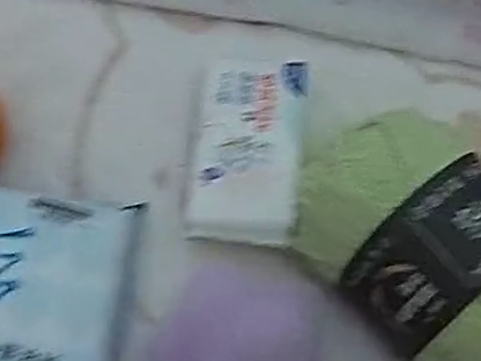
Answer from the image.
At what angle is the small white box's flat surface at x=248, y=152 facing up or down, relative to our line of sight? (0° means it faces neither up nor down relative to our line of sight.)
26 deg up.
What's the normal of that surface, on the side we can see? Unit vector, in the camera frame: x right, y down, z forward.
(0.04, -0.41, -0.91)
